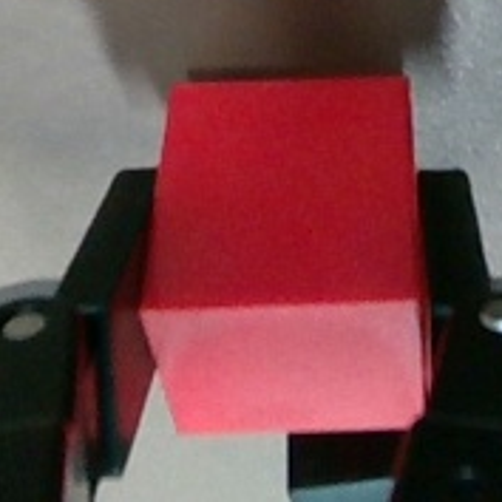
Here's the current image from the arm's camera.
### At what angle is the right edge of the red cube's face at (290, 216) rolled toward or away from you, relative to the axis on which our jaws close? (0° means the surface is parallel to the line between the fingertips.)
Toward by 3 degrees.

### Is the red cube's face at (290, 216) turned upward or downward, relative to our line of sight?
Up.

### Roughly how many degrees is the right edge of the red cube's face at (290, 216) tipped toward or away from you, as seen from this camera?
Toward by 8 degrees.

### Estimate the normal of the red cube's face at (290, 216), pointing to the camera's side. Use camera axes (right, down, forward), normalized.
(-0.14, -0.51, -0.85)

